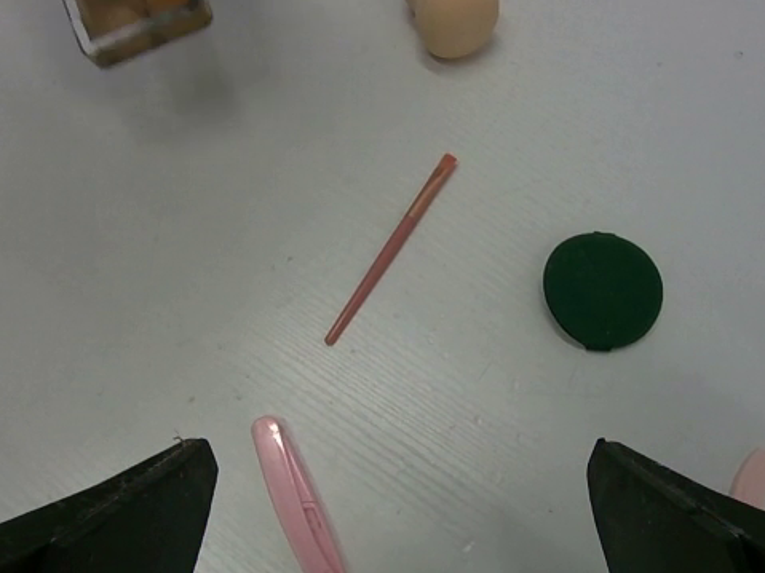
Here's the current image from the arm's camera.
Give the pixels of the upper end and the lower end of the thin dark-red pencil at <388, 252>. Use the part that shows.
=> <453, 156> and <327, 345>
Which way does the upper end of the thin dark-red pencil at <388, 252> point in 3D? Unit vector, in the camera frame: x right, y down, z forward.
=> x=0.53, y=-0.80, z=0.27
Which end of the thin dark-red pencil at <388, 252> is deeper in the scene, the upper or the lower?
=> upper
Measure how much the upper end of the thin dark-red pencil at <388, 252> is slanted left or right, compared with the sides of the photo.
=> 34° right
